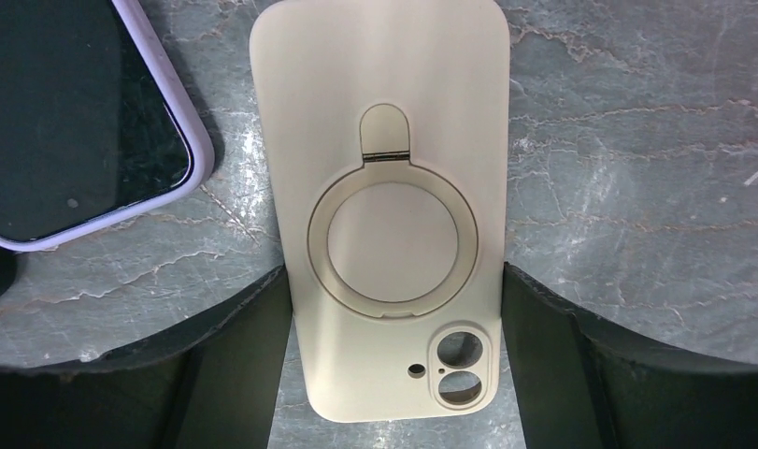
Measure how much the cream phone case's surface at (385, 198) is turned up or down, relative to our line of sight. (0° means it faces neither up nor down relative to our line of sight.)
17 degrees down.
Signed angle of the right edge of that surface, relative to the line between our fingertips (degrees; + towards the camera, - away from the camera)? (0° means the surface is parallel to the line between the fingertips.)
0
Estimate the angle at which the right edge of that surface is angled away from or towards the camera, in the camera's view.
2 degrees towards.
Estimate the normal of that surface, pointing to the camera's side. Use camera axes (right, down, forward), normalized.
x=-0.04, y=0.35, z=-0.93
